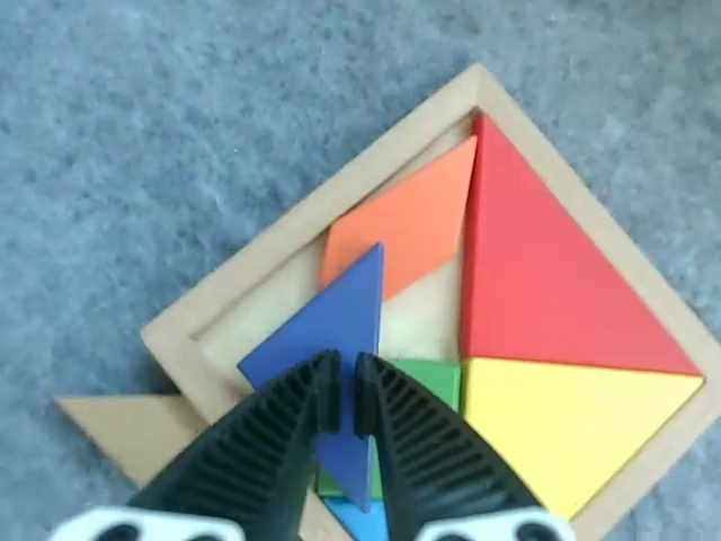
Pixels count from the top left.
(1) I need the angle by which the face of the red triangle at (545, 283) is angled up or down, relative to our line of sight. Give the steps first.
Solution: Normal (right, down, forward): (0.08, -0.12, -0.99)
Result: 6 deg up
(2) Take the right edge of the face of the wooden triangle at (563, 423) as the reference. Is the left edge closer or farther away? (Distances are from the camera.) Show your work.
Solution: Normal (right, down, forward): (0.08, -0.10, -0.99)
Result: closer
